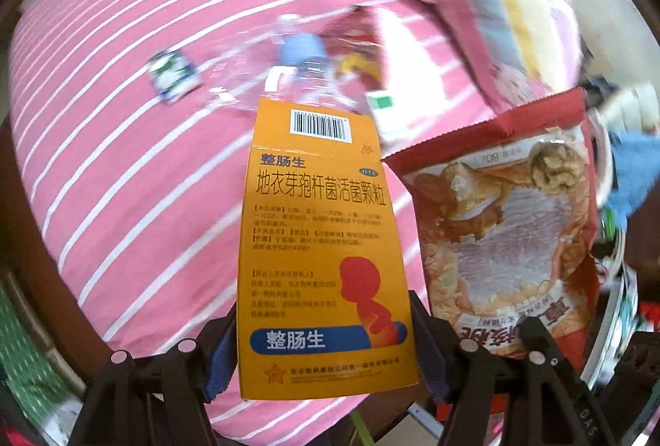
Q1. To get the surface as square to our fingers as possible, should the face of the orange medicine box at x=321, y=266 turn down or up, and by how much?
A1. turn it 40 degrees down

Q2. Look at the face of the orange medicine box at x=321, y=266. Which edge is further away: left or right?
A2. right

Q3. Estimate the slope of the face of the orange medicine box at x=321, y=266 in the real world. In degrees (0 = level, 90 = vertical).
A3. 24 degrees

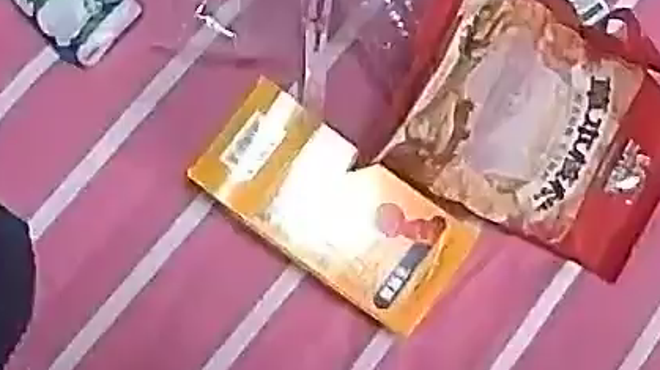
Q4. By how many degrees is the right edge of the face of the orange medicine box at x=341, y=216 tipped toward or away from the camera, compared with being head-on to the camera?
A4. 6 degrees away

